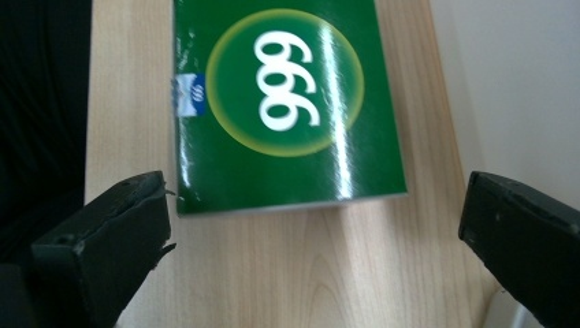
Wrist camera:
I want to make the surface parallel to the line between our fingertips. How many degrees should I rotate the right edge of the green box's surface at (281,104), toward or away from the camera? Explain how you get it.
Normal (right, down, forward): [0.04, -0.16, -0.99]
Line between the fingertips: [1.00, 0.01, 0.01]
Result: turn it 2 deg toward the camera
